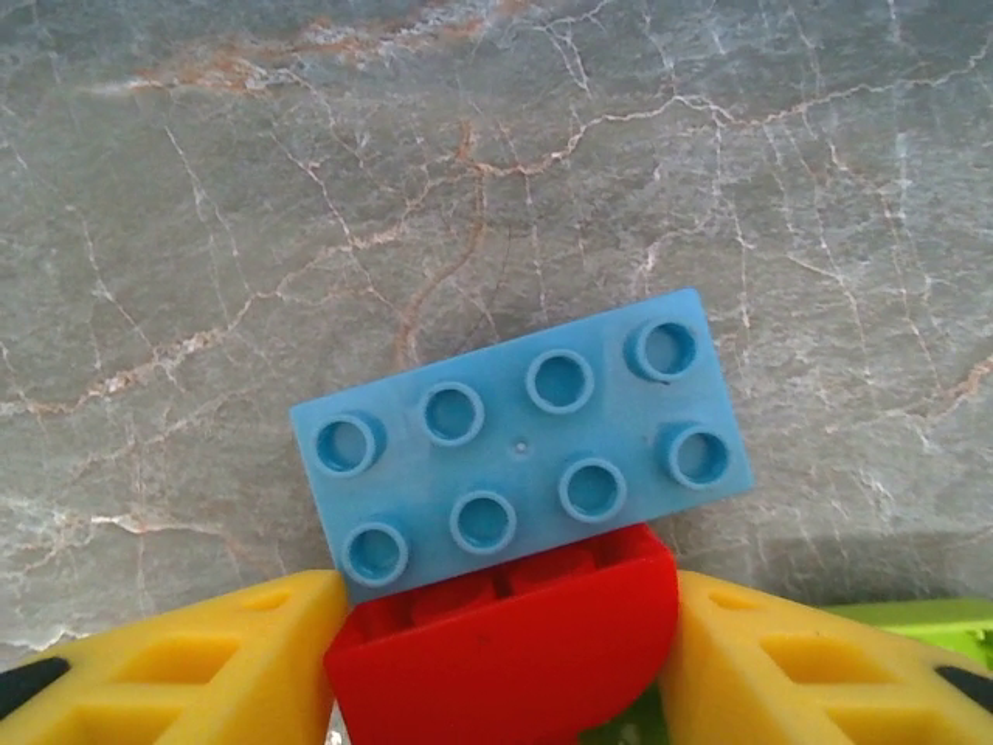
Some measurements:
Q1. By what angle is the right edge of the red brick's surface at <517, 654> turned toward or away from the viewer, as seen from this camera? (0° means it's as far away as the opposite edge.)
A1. away from the viewer by 3°

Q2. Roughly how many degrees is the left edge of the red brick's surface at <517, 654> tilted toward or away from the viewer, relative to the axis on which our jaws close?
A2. toward the viewer by 2°

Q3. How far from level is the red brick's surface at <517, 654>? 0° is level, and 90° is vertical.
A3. 3°

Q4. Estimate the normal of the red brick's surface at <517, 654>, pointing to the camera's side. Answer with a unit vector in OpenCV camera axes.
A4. x=0.02, y=-0.05, z=-1.00

